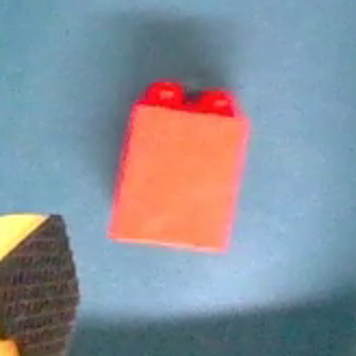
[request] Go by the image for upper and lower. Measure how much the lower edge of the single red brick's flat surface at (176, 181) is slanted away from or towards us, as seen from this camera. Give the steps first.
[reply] Normal (right, down, forward): x=-0.01, y=0.20, z=-0.98
Result: Away from us by 12°
